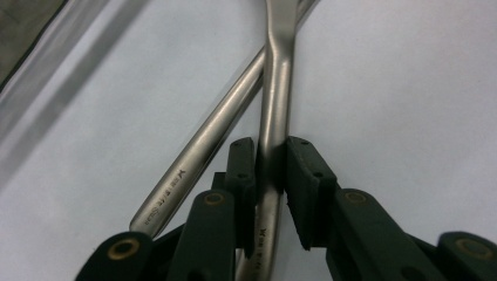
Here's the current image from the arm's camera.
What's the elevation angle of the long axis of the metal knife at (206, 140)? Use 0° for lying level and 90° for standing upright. 1°.
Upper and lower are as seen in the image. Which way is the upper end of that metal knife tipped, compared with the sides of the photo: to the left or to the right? To the right.
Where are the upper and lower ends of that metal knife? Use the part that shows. (269, 52) and (138, 234)
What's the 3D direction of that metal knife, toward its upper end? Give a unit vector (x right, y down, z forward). [0.59, -0.81, -0.04]
